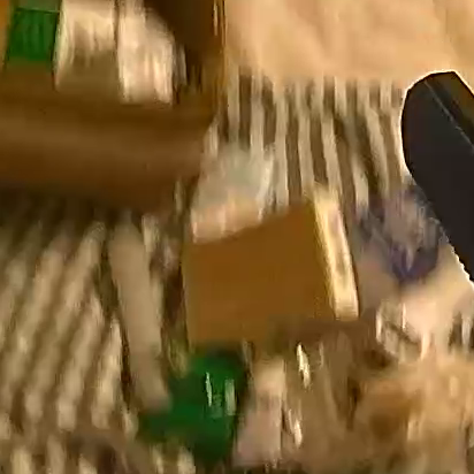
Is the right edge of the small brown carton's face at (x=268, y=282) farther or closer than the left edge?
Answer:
Closer
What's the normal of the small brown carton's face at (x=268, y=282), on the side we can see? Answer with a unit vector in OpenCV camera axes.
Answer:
x=-0.64, y=-0.10, z=-0.77
